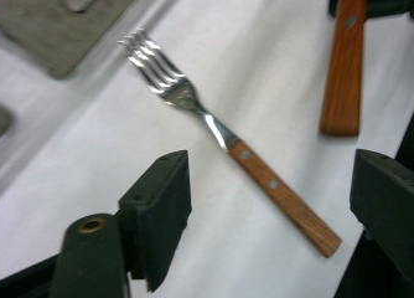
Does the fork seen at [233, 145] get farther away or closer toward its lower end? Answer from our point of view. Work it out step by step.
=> Ends: lower [337, 249]; upper [124, 36]
Axis, upper to lower (right, down, forward): (0.67, 0.70, -0.26)
Result: Closer.
